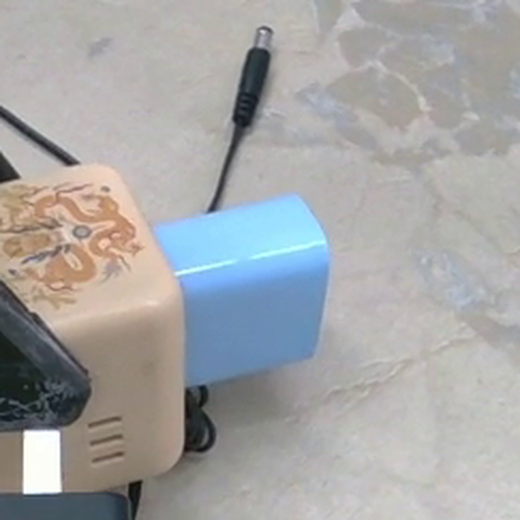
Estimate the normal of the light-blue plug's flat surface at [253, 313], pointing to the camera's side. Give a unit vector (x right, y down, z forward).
x=0.38, y=0.57, z=-0.73

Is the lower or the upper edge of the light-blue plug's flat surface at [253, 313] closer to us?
the upper edge

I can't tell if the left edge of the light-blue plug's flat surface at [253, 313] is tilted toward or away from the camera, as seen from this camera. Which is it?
toward the camera

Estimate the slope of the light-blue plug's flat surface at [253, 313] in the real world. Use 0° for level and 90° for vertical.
69°

